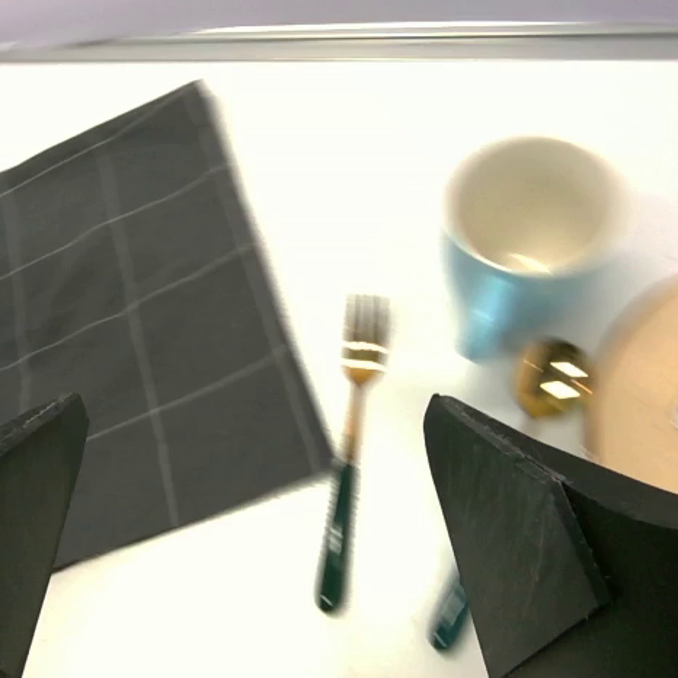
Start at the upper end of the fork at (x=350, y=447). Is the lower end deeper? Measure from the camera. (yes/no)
no

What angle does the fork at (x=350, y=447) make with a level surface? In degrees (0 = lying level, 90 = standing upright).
1 deg

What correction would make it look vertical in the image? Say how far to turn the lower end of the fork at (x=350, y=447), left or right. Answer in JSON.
{"turn": "right", "degrees": 8}

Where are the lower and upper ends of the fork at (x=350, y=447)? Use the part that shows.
(x=327, y=612) and (x=371, y=295)

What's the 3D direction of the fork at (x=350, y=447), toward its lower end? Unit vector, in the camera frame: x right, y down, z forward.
x=-0.14, y=0.91, z=-0.38

